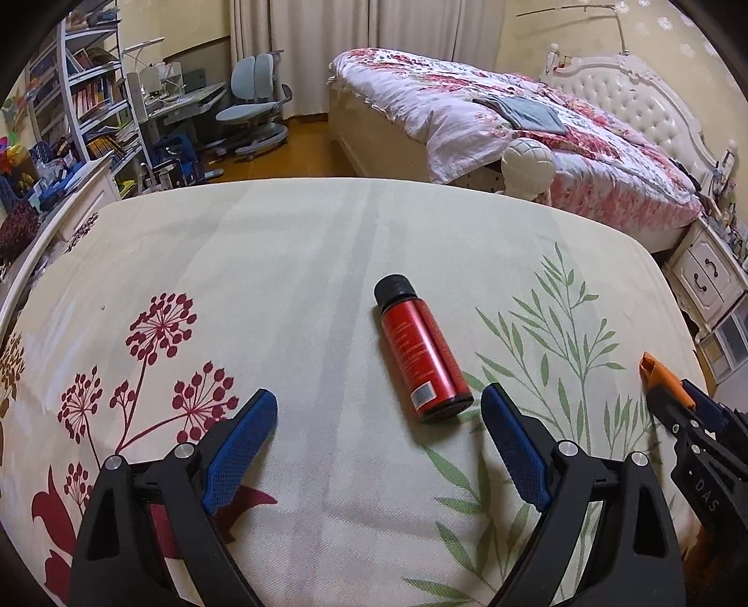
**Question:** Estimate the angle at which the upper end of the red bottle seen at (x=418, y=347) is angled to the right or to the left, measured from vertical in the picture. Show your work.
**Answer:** Ends: upper (x=388, y=275); lower (x=447, y=418)
Result: 23° left

